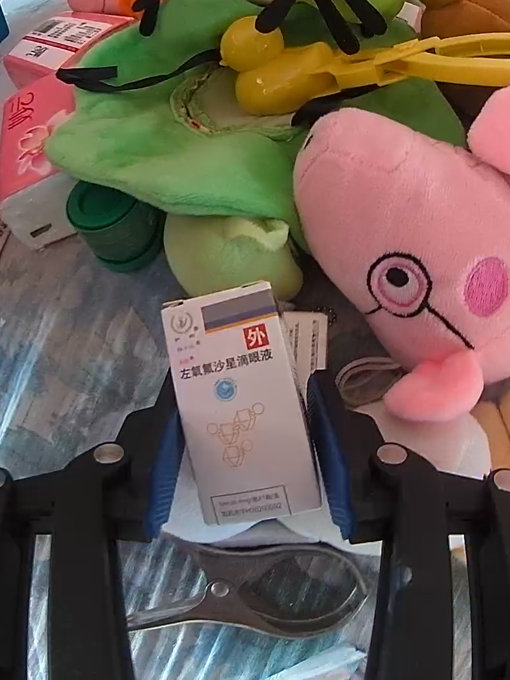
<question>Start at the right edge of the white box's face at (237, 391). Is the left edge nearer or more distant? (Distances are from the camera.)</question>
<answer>more distant</answer>
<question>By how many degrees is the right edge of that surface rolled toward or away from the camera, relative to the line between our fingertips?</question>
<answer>9° toward</answer>
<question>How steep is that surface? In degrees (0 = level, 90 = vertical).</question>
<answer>8°</answer>
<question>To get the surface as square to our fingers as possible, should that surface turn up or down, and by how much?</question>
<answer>turn it 34° down</answer>
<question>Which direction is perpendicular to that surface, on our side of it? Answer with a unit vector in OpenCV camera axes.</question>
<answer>x=-0.13, y=-0.18, z=-0.98</answer>
